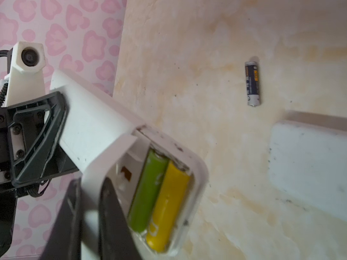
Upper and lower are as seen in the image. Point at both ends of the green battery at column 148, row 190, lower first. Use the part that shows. column 134, row 231 and column 160, row 152
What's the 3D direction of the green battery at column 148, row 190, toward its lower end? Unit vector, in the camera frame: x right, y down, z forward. x=-0.35, y=0.91, z=0.24
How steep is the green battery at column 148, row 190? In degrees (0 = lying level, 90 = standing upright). 6 degrees
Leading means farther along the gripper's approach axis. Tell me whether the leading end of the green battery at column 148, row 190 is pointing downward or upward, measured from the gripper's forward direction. upward
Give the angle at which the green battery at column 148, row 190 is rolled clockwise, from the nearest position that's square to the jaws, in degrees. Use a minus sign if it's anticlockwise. 17
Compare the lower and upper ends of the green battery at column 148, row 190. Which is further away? the lower end
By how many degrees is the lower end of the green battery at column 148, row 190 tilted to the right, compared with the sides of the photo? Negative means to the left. -18
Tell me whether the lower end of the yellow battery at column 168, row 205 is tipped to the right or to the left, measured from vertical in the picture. to the left
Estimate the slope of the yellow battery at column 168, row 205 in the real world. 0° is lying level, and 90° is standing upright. 4 degrees
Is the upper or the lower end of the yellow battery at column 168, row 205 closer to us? the upper end
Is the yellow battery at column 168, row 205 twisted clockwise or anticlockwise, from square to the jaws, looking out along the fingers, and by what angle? 15 degrees clockwise
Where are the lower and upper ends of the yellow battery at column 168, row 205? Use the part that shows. column 153, row 249 and column 181, row 166
